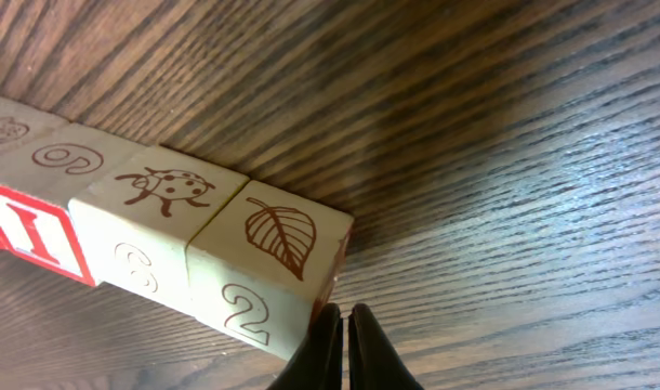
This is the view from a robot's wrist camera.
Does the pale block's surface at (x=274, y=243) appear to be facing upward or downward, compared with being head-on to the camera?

Up

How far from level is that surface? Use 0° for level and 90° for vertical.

86°

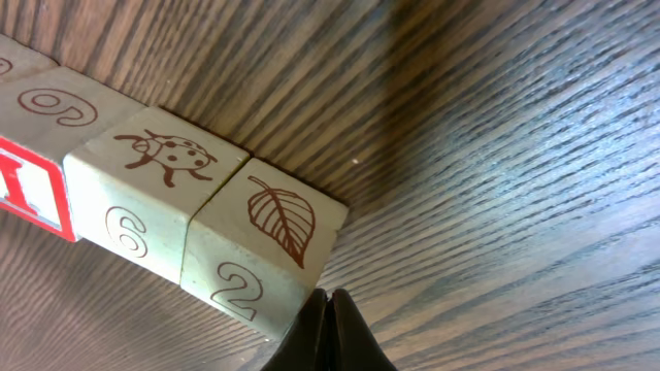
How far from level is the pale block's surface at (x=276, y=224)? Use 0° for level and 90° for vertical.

84°

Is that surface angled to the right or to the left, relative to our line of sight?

Right

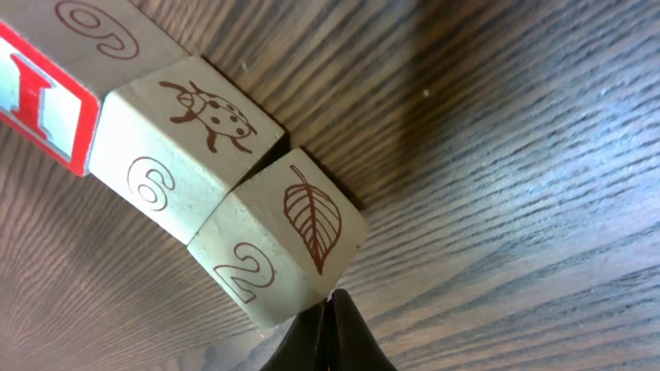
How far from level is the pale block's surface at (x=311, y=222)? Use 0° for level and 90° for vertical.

84°

